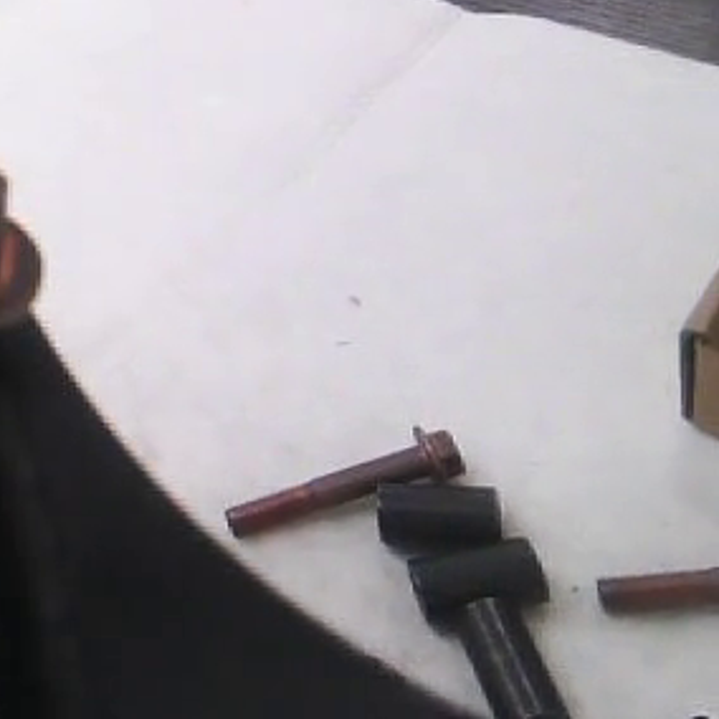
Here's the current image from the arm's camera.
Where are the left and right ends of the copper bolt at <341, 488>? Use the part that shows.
<230, 527> and <456, 447>
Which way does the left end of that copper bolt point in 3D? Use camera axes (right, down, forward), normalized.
(-0.92, 0.39, -0.03)
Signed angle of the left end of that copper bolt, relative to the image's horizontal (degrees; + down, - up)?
19
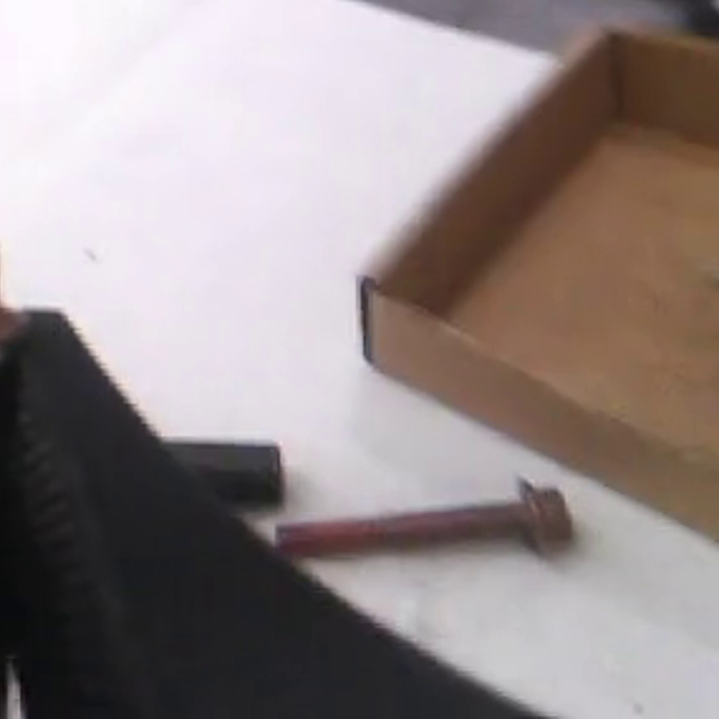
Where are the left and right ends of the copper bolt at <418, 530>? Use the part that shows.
<276, 544> and <570, 514>
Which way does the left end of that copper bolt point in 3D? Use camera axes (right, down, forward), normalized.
(-0.98, 0.18, -0.06)
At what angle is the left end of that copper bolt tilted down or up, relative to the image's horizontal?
Down by 6°.
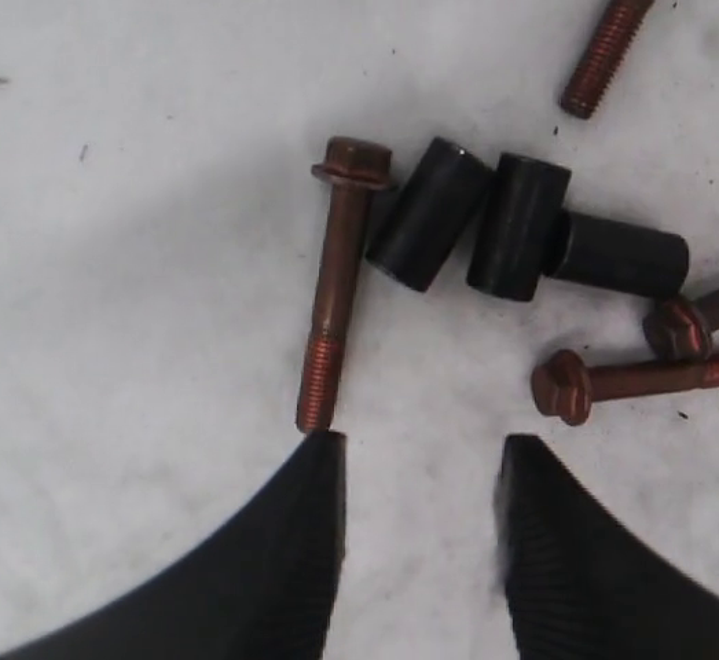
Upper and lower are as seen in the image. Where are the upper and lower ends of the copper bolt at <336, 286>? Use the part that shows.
<358, 139> and <313, 433>
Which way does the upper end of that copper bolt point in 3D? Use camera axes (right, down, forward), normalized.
(0.15, -0.92, -0.35)
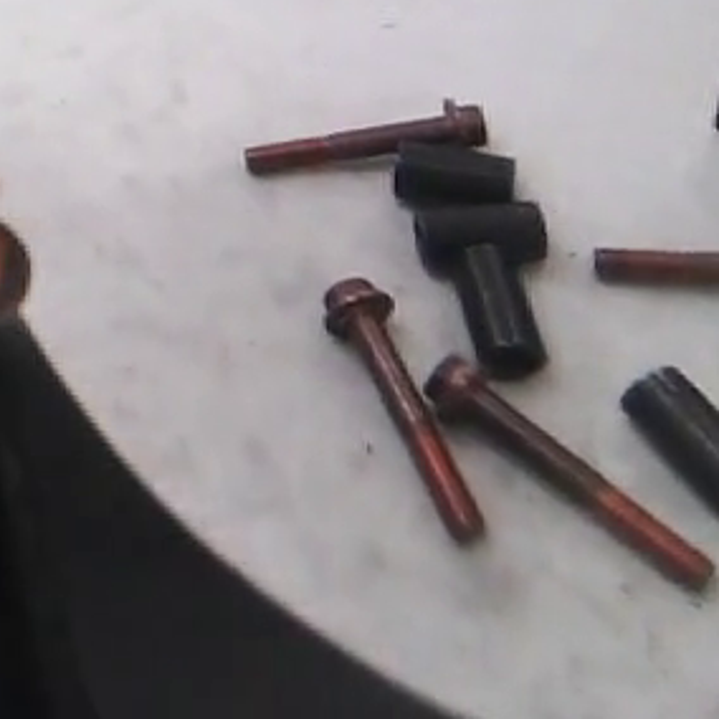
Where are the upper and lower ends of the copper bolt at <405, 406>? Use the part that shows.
<339, 283> and <476, 539>
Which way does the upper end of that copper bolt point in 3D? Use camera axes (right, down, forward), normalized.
(-0.38, -0.81, 0.44)
